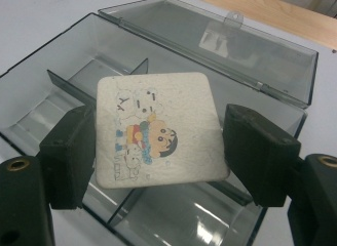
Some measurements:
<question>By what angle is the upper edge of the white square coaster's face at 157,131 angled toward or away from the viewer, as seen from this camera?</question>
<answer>Away by 19 degrees</answer>
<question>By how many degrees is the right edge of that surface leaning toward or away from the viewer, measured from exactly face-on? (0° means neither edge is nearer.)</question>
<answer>Away by 5 degrees</answer>
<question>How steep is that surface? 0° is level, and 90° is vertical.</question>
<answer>11 degrees</answer>
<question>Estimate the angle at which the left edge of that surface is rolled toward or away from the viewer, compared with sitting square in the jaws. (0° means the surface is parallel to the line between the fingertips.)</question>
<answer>Toward by 1 degree</answer>
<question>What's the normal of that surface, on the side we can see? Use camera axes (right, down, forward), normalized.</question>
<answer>(0.12, -0.36, -0.92)</answer>
